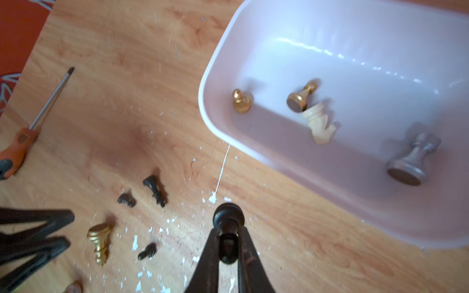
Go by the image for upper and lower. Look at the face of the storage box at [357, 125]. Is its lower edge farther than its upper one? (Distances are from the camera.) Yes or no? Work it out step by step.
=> Normal (right, down, forward): x=-0.26, y=-0.09, z=-0.96
Result: No.
